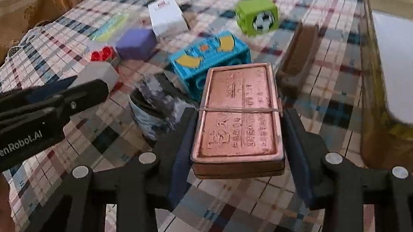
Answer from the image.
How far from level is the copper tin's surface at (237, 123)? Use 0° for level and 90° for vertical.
7°.

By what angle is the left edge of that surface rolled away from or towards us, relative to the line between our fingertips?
6° away from us.

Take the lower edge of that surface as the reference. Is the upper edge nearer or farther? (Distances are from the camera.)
Farther.

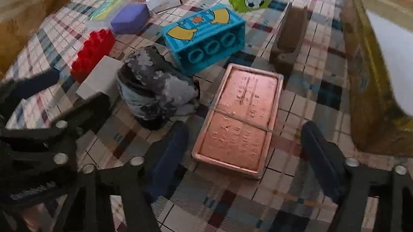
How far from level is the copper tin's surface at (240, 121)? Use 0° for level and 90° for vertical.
1°.

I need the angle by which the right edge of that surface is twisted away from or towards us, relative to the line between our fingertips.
1° away from us.

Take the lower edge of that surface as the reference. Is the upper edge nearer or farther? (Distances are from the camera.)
Farther.

